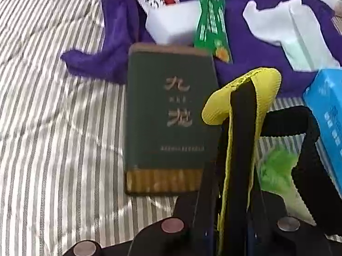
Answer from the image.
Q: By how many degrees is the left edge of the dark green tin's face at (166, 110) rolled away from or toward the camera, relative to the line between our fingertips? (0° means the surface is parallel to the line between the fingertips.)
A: Toward by 16°.
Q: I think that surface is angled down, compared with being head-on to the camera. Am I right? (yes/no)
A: No.
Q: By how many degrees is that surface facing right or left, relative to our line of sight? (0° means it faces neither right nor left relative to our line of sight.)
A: Right by 8°.
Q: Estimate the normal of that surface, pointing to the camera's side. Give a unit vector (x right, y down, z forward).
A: (0.13, -0.51, -0.85)
